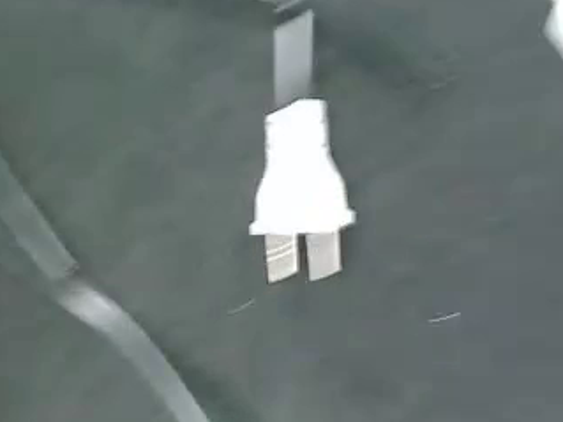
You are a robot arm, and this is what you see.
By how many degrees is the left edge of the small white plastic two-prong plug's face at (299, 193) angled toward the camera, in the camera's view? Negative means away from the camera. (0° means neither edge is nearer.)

-5

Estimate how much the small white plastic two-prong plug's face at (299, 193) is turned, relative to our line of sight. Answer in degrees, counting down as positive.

-8

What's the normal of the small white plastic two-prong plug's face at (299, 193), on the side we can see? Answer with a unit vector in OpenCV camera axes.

x=-0.12, y=-0.12, z=-0.99

